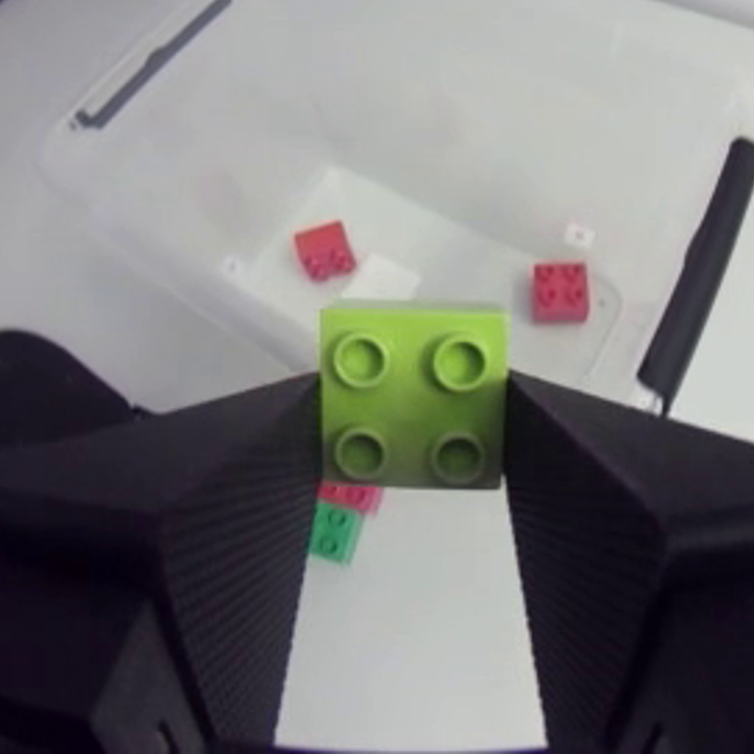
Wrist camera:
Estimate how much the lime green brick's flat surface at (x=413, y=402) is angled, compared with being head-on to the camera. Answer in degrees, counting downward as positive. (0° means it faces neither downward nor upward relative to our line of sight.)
14

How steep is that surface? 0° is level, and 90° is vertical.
30 degrees

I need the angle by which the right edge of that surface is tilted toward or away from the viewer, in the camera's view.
toward by 3 degrees

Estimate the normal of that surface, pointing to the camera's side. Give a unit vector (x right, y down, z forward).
(-0.10, 0.20, -0.98)

